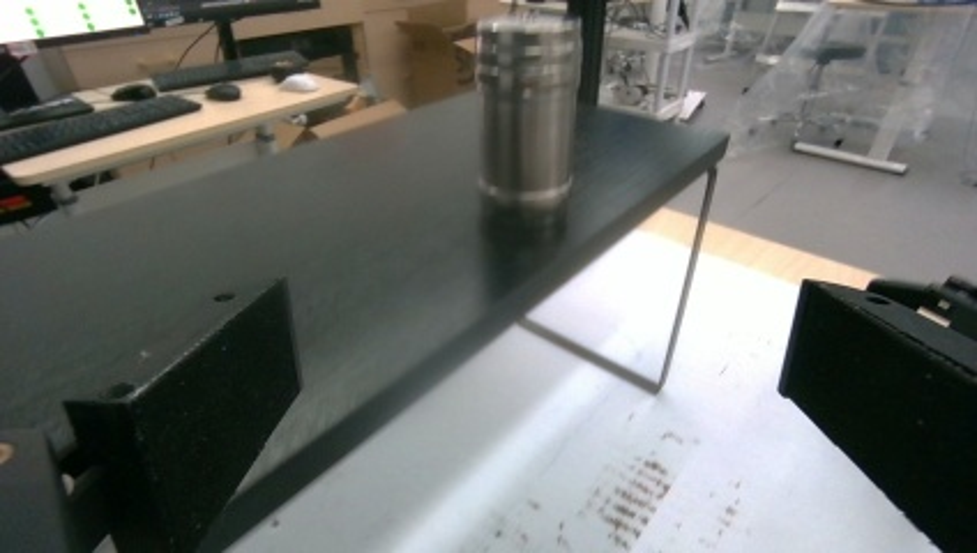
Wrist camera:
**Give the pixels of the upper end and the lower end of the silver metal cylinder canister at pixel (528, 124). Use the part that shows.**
(535, 14) and (522, 222)

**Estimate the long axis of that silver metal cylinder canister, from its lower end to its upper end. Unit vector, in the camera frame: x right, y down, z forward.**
[0.02, -0.82, -0.57]

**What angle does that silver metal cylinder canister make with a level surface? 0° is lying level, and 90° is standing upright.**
88 degrees.

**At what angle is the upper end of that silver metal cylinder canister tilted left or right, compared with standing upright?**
1 degree right.

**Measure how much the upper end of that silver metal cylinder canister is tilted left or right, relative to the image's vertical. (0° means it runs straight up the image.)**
4 degrees right.

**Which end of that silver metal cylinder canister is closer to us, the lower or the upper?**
Upper.

